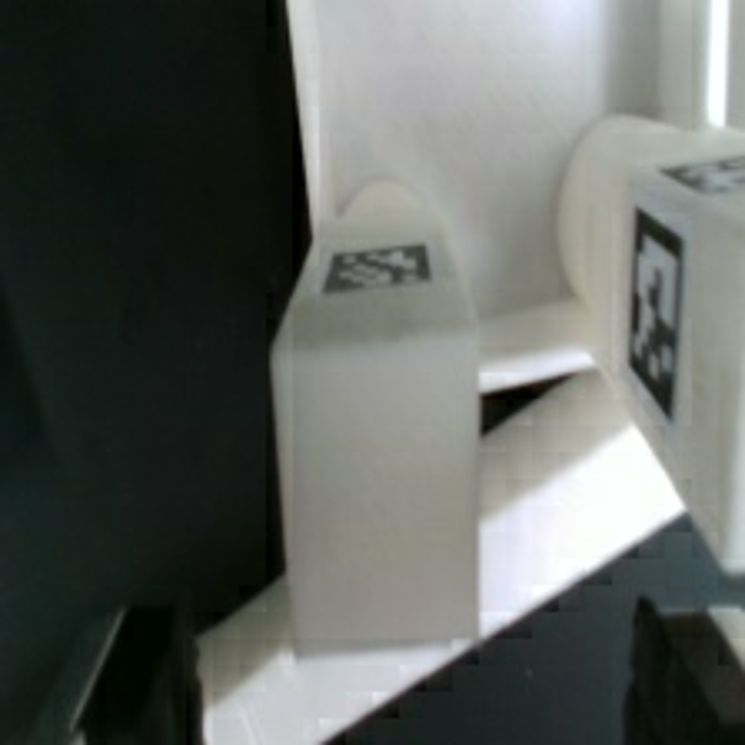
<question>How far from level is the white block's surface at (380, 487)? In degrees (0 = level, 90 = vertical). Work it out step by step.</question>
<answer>Normal (right, down, forward): [-0.03, 0.30, -0.95]
Up: [-0.04, 0.33, -0.94]
Result: 2°</answer>
